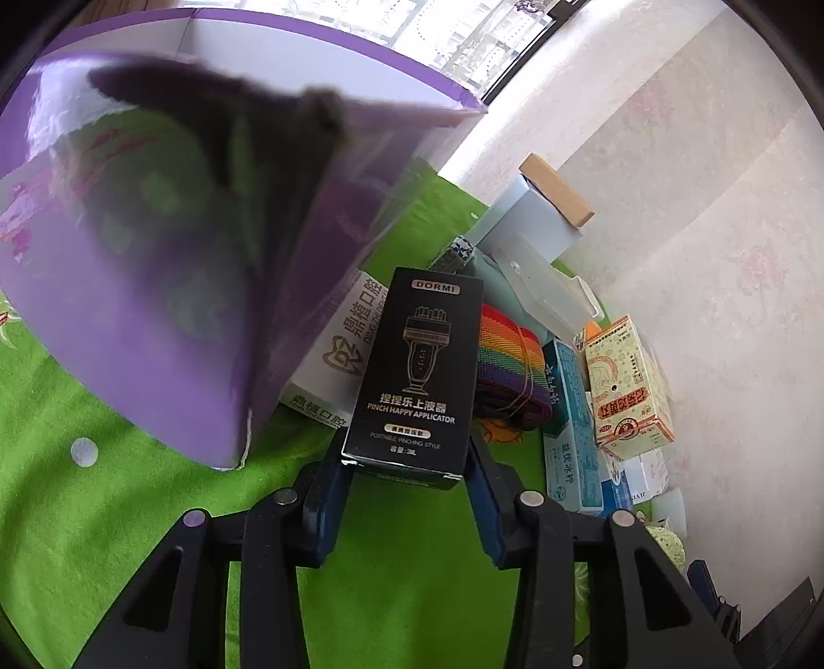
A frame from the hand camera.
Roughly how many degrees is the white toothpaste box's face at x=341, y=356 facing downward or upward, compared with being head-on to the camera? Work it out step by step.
Normal (right, down, forward): x=0.55, y=-0.47, z=-0.69
Result: 27 degrees up
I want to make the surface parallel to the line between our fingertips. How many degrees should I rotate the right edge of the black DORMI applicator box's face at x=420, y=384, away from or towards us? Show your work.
Normal (right, down, forward): x=0.00, y=-0.57, z=-0.82
Line between the fingertips: x=1.00, y=0.01, z=0.03
Result: Turn it 2 degrees away from us
